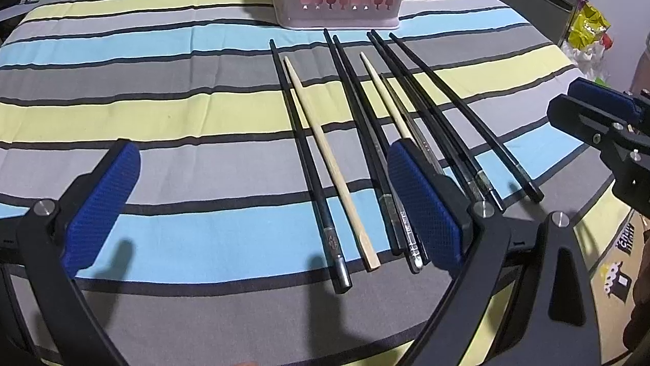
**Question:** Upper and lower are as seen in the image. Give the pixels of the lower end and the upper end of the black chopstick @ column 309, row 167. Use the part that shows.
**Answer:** column 345, row 292 and column 270, row 40

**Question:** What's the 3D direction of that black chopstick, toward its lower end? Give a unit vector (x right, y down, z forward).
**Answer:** [0.27, 0.84, -0.47]

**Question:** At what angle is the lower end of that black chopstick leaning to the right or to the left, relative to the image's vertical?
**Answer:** right by 17 degrees

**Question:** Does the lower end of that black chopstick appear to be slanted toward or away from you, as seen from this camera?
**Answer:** toward

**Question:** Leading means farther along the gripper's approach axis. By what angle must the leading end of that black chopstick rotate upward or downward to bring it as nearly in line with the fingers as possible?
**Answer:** turn it down by 19 degrees

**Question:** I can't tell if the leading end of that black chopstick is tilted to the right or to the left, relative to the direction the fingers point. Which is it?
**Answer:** left

